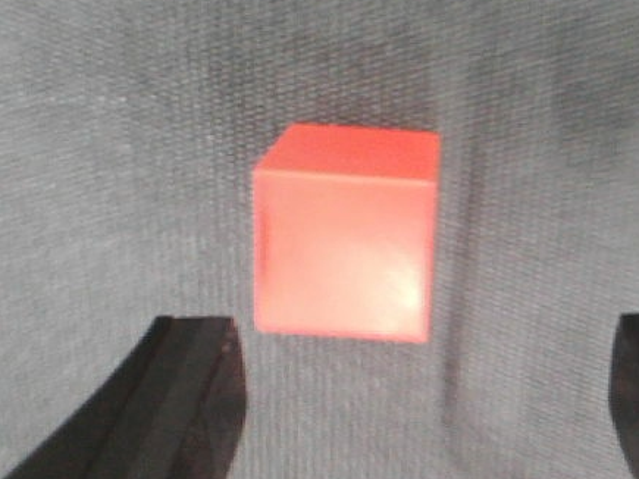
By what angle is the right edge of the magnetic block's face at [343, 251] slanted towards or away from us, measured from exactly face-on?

Towards by 9°

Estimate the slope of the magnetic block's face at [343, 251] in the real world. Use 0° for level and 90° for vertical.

4°

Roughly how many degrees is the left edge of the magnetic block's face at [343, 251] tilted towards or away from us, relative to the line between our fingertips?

Away by 3°

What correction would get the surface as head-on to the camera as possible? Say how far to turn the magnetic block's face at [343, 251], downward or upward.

Turn it up by 22°

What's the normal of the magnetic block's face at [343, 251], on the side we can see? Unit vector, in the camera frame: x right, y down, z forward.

(-0.17, 0.35, -0.92)

